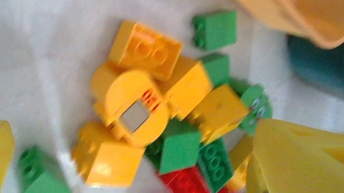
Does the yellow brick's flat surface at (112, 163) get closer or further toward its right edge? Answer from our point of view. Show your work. Normal (right, down, forward): (0.60, 0.35, -0.72)
Result: Further
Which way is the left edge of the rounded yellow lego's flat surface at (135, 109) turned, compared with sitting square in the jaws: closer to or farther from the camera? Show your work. Normal (right, down, forward): (0.59, 0.34, -0.73)
Line between the fingertips: (0.99, -0.03, 0.15)
Result: Closer
